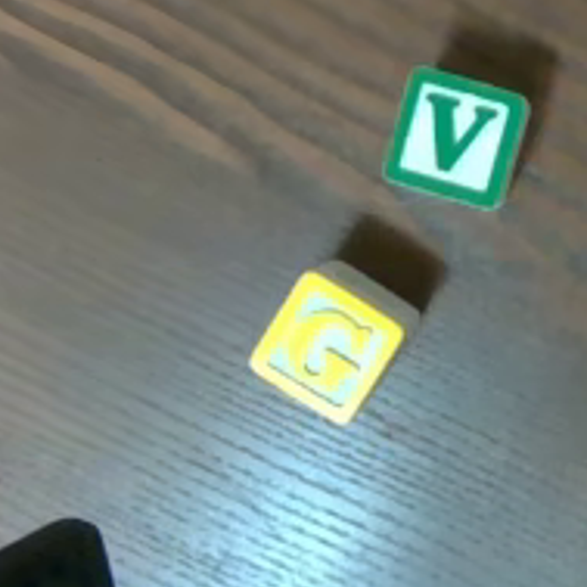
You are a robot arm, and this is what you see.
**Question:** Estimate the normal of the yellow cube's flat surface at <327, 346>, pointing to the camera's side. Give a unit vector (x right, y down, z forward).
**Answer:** x=-0.25, y=0.13, z=-0.96

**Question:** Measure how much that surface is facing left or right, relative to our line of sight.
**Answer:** Left by 13 deg

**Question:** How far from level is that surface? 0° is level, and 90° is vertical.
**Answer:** 1 deg

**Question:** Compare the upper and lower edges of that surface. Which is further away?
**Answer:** The lower edge

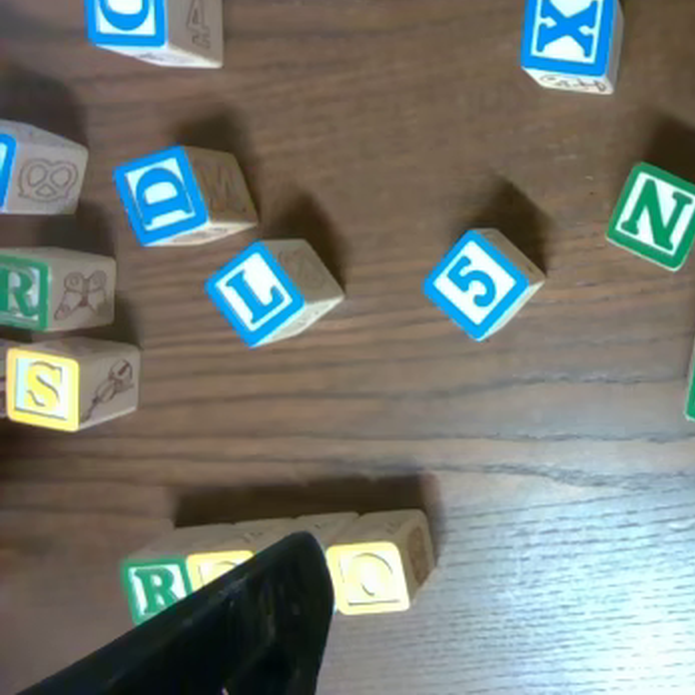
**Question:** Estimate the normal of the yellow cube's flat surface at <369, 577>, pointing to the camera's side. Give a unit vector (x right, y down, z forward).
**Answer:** x=-0.47, y=0.18, z=-0.87

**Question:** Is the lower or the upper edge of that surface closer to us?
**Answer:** The upper edge

